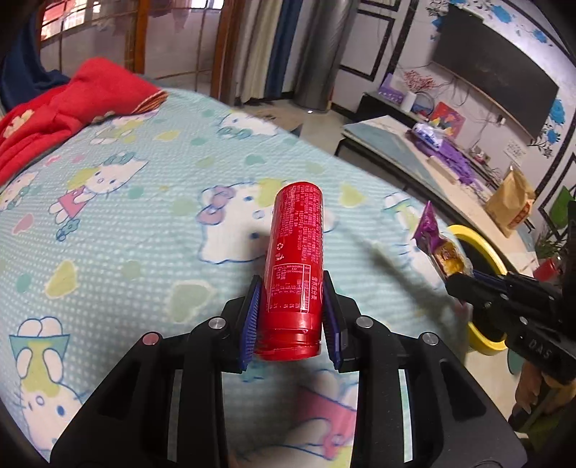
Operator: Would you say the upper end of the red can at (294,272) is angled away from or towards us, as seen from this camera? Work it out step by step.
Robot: Ends: upper (302,181); lower (285,361)
Axis, lower to upper (right, down, forward): [0.10, -0.86, 0.50]
Result: away
